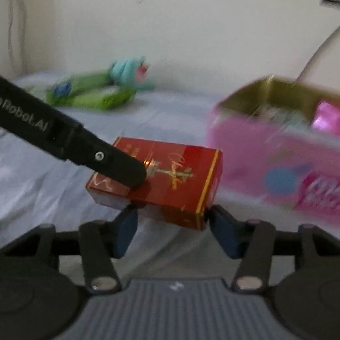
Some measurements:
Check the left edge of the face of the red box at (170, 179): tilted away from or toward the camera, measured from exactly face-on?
Away from the camera.
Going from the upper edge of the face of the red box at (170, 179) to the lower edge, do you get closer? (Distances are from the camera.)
Yes.
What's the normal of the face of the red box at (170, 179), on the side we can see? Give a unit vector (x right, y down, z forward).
(-0.21, -0.58, -0.78)
